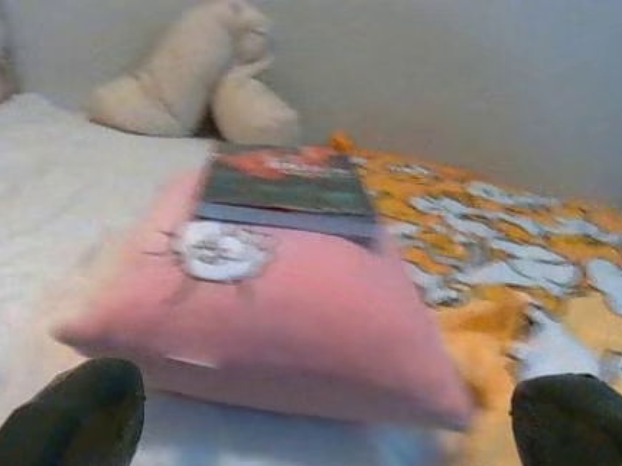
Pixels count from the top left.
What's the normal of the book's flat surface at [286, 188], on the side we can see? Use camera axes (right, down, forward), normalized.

(0.12, -0.92, -0.37)

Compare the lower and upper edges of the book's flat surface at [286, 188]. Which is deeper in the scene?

upper

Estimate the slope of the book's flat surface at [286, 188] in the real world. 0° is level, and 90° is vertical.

6 degrees

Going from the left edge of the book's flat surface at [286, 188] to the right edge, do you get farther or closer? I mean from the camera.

farther

